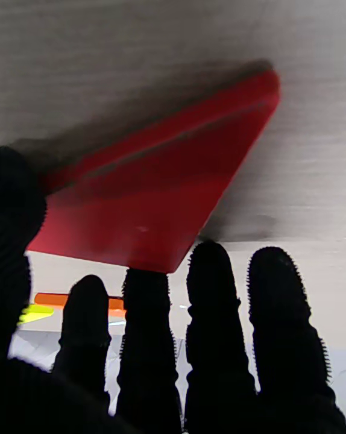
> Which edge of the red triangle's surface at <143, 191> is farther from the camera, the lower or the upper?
Lower.
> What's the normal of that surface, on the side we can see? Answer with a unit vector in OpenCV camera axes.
[-0.01, 0.82, -0.57]
